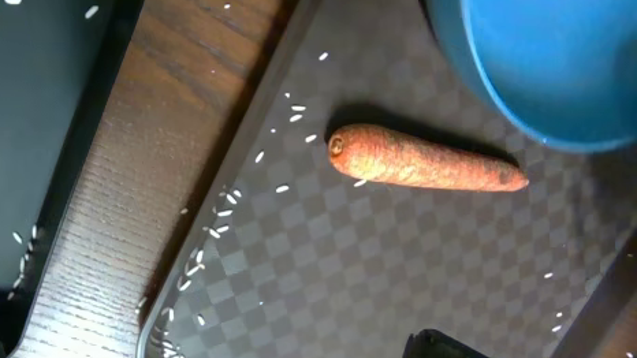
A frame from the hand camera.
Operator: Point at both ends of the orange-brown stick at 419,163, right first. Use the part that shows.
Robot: 526,184 and 328,146
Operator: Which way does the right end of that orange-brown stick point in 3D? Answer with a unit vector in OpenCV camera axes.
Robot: (0.82, 0.14, 0.56)
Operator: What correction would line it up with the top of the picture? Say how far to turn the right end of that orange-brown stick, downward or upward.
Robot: Turn it 11° upward.
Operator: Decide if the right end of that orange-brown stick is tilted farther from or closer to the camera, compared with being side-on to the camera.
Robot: Farther from the camera.
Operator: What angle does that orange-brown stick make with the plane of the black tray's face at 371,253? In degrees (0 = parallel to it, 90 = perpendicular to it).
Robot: 5°.
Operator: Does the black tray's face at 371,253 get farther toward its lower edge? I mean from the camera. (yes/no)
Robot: Yes.
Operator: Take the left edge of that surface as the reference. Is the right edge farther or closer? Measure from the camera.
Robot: Farther.
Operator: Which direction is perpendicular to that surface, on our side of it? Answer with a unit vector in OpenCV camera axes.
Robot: (0.44, 0.24, -0.86)
